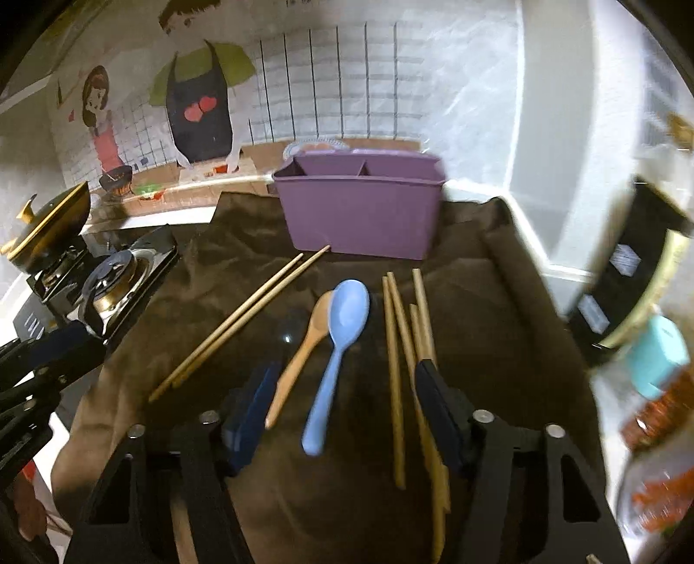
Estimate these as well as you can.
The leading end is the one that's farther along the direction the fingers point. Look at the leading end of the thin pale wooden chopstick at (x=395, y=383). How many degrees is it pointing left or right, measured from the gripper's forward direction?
Right by 2 degrees.
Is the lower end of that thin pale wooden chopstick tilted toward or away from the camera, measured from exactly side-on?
Toward.
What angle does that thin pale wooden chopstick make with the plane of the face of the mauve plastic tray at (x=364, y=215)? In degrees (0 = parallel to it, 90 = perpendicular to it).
78 degrees.
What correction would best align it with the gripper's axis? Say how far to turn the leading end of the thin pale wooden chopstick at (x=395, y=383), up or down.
Turn it down by 31 degrees.
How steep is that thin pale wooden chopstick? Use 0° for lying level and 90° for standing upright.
0 degrees.
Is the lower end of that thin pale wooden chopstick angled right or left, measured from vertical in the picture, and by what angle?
Right by 4 degrees.
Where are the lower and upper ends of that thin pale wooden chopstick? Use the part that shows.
(x=400, y=489) and (x=385, y=276)
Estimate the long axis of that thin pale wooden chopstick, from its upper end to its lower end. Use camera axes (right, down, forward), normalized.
(-0.03, 0.69, -0.73)
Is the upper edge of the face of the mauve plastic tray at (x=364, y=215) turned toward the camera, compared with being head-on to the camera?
Yes.
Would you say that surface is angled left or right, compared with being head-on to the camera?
Left.
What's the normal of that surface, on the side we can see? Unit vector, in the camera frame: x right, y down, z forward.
(-0.21, 0.72, -0.66)
